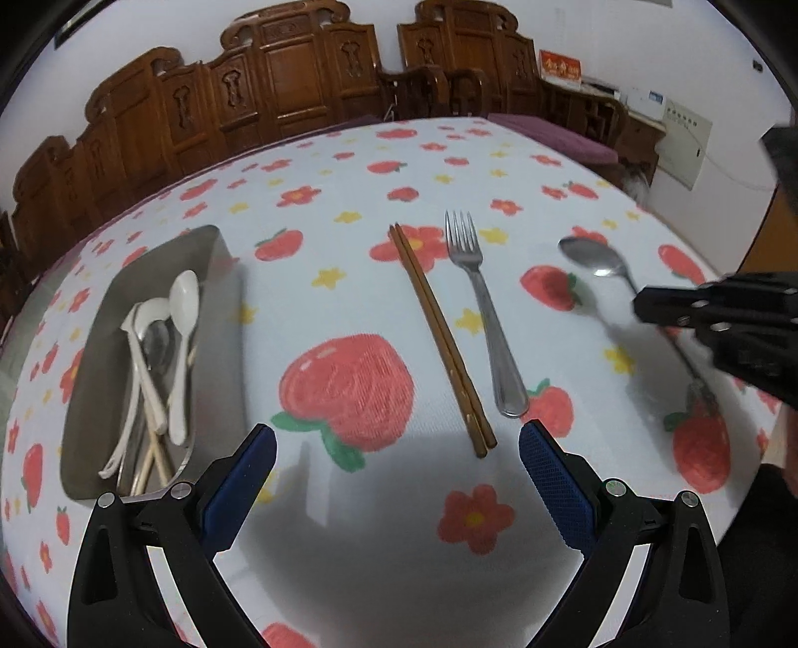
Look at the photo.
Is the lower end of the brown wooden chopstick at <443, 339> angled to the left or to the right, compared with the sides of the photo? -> To the right.
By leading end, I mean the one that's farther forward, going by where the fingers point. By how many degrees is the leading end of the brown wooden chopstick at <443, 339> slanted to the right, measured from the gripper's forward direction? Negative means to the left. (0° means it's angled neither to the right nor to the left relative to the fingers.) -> -16
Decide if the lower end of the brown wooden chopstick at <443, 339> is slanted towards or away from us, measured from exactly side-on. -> Towards us.
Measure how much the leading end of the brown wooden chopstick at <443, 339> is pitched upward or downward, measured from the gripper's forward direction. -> Upward by 36°.
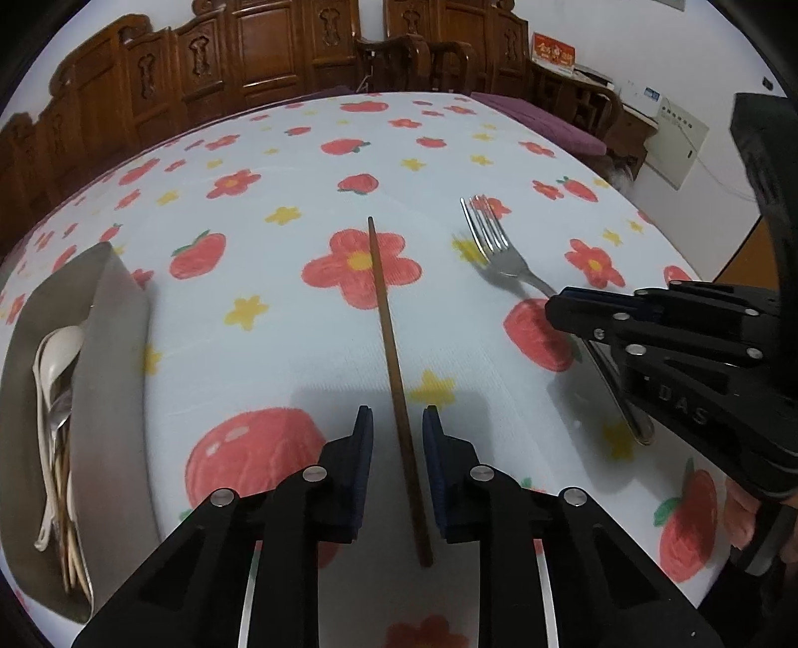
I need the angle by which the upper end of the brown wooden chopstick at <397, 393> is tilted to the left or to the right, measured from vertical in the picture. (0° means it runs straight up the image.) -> To the left by 9°.
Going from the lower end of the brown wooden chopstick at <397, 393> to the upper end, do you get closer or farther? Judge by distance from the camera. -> Farther.
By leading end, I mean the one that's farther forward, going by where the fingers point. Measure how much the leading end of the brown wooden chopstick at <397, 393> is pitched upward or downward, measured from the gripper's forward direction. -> Upward by 43°.
